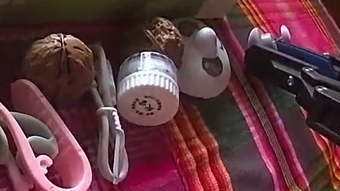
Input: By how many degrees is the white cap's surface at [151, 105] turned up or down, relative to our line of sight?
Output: down by 49°
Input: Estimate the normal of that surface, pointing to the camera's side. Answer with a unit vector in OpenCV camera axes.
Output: (0.02, 0.74, -0.67)
